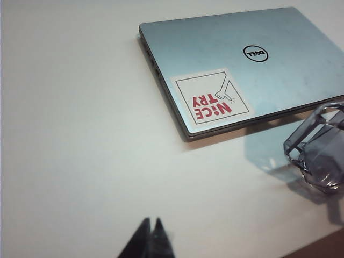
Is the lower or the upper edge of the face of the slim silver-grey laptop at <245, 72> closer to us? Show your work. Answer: Normal (right, down, forward): x=0.09, y=-0.56, z=-0.82
Result: lower
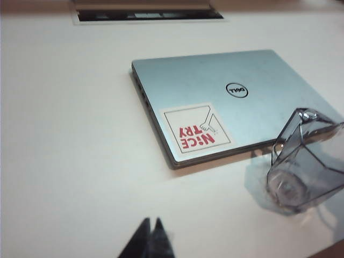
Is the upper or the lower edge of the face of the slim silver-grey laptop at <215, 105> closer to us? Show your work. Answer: Normal (right, down, forward): x=0.15, y=-0.65, z=-0.74
Result: lower
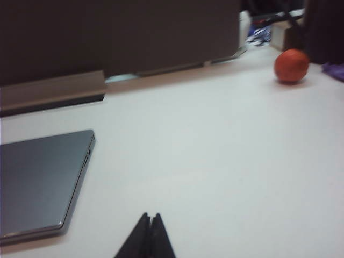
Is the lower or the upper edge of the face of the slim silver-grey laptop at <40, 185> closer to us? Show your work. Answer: Normal (right, down, forward): x=-0.13, y=-0.84, z=-0.53
Result: lower
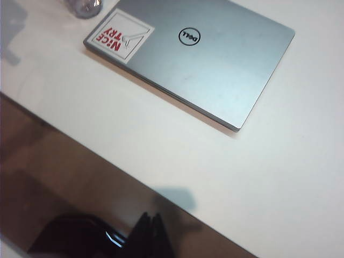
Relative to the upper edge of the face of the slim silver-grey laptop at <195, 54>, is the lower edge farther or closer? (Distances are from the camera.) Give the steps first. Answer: Normal (right, down, forward): x=-0.03, y=-0.34, z=-0.94
Result: closer
